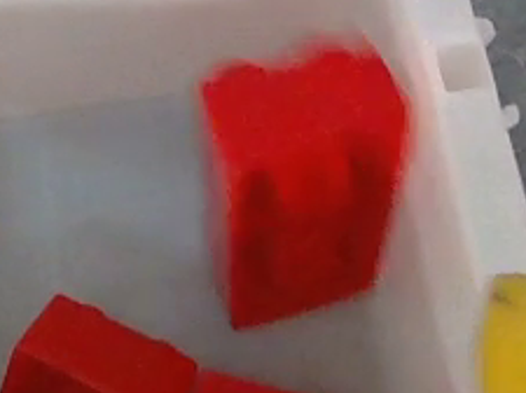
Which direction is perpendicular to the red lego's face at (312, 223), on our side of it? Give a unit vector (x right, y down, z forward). [0.28, 0.83, -0.49]
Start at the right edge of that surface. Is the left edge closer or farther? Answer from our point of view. Closer
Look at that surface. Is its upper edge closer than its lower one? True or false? True
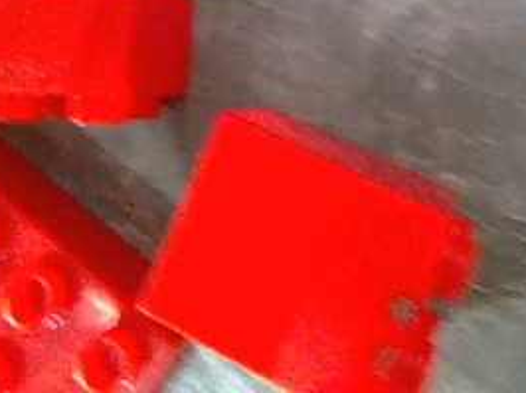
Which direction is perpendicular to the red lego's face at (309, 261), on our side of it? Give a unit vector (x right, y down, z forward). [-0.22, 0.10, -0.97]
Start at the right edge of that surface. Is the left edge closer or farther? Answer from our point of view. Farther
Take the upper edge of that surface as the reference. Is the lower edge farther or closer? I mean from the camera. Farther
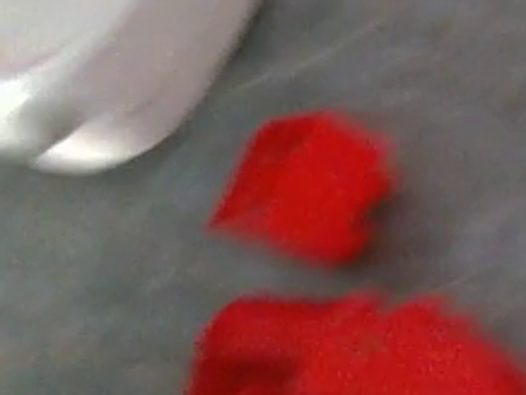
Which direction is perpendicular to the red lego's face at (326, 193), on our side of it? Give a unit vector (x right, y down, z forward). [0.29, 0.03, -0.96]
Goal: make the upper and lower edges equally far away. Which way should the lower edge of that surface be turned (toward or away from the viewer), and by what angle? Turn it 2° toward the viewer
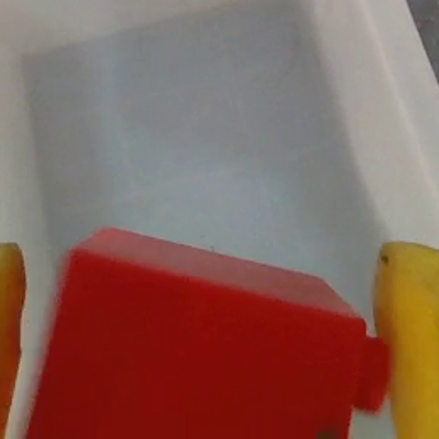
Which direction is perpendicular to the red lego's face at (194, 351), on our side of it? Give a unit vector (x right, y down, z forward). [0.02, 0.14, -0.99]
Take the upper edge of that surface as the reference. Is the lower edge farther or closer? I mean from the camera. Farther
